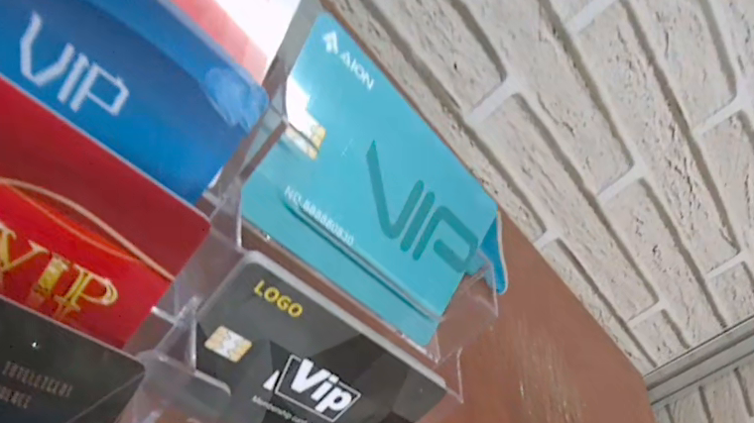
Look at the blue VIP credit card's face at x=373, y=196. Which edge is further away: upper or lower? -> lower
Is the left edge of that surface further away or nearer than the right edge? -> nearer
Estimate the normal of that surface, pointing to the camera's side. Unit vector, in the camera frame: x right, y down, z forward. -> x=0.53, y=0.17, z=-0.83
